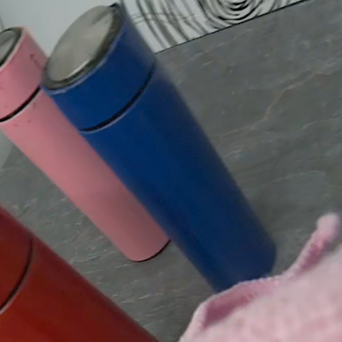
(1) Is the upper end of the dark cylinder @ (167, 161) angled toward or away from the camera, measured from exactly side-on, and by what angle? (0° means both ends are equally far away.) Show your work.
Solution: Ends: upper (67, 28); lower (257, 281)
Axis, lower to upper (right, down, forward): x=-0.52, y=-0.63, z=-0.58
Result: toward by 38 degrees
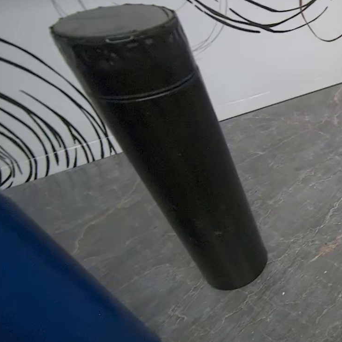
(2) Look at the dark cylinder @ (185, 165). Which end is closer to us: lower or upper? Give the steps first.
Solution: Ends: lower (245, 284); upper (105, 7)
Axis, upper to lower (right, down, forward): x=0.36, y=0.77, z=0.53
Result: upper
